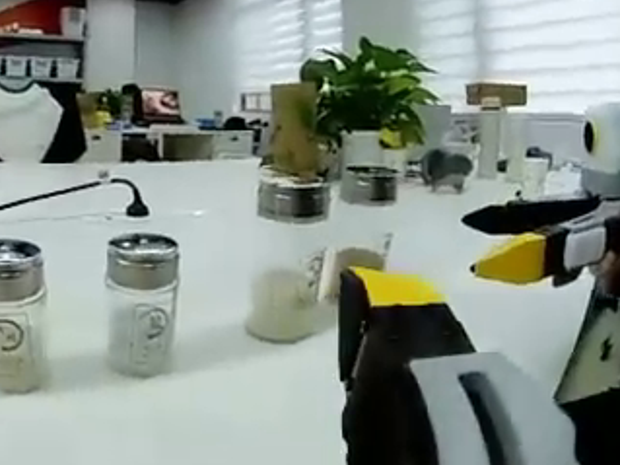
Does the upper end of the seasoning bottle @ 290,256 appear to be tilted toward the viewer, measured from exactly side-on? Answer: Yes.
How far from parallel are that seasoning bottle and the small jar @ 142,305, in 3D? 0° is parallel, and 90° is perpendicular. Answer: 3°.
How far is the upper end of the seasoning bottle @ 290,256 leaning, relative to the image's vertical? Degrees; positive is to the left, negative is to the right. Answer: -3
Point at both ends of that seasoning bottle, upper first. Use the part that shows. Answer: 291,170 and 283,341
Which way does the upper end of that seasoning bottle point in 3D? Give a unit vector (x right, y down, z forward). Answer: (0.01, -0.96, -0.29)
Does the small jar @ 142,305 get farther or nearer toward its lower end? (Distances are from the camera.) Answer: Farther.
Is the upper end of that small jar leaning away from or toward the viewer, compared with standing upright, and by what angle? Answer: Away by 4°.
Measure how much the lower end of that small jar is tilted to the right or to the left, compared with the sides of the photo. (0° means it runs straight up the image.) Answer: Left by 1°.
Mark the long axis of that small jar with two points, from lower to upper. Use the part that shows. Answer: 141,376 and 143,234
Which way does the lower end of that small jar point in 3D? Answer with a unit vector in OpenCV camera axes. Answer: (-0.03, 0.97, 0.24)
